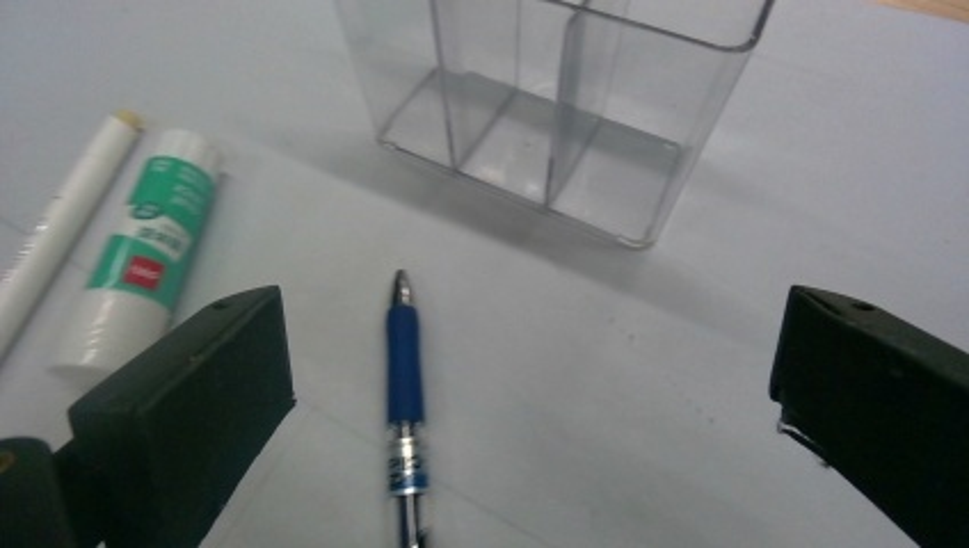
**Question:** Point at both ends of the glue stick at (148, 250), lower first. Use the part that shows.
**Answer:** (93, 373) and (199, 137)

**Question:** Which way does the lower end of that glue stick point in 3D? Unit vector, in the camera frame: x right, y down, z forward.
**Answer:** (-0.03, 0.86, -0.51)

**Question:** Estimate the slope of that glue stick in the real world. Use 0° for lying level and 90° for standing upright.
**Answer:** 1 degree

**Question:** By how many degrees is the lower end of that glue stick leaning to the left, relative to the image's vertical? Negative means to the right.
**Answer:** 24

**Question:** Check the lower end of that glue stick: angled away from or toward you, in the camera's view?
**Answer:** toward me

